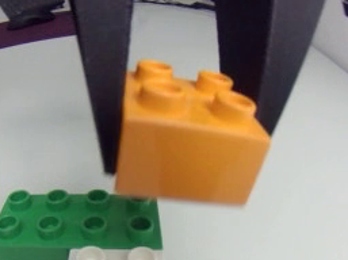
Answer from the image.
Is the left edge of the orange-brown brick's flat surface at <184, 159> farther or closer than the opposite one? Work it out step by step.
Normal (right, down, forward): (0.14, 0.34, -0.93)
Result: closer
